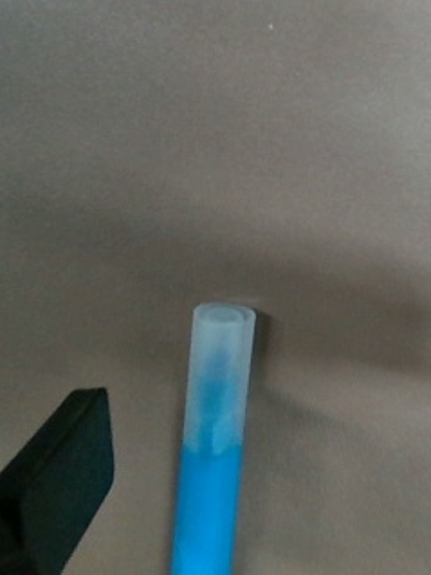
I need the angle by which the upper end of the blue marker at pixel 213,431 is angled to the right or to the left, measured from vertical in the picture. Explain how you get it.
Ends: upper 224,306; lower 201,574
Result: 5 degrees right
